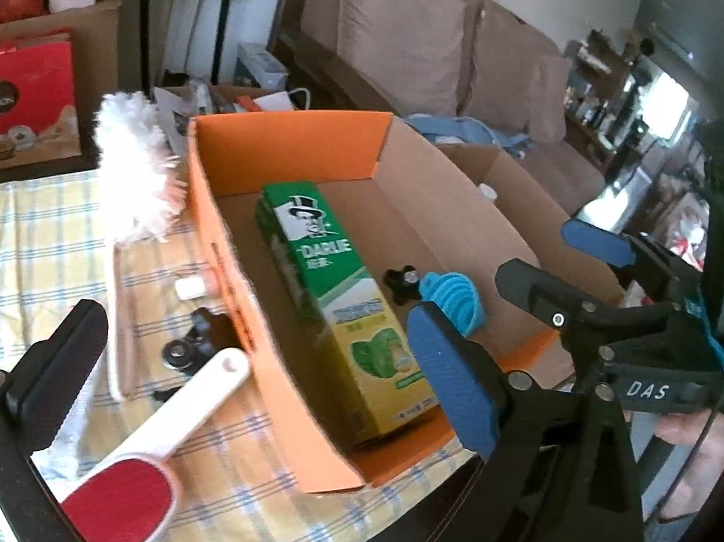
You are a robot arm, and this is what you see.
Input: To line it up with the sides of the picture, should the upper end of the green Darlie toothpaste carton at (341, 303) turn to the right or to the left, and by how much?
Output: turn it right by 27 deg
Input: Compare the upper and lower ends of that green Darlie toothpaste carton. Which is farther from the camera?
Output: upper
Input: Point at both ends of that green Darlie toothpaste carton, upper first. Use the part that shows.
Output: (276, 180) and (402, 425)
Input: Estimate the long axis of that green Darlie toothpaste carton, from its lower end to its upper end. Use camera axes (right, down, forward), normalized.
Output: [-0.47, -0.79, 0.40]
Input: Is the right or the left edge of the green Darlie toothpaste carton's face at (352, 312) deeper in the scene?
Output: right
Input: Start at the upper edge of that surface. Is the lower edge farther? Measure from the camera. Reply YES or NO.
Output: NO
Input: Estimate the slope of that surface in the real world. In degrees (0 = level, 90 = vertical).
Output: 2 deg
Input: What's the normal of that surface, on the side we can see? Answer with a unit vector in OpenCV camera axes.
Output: [0.39, -0.59, -0.71]
